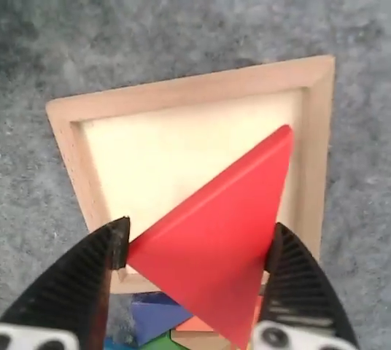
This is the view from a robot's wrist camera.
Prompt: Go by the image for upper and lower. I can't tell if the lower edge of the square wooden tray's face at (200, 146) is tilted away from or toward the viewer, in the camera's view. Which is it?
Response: Away from the viewer

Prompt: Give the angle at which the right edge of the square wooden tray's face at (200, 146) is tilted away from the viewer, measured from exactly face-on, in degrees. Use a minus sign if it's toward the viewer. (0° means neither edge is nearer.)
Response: 7

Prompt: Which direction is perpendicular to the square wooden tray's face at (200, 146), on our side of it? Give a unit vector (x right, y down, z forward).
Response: (0.09, 0.50, -0.86)

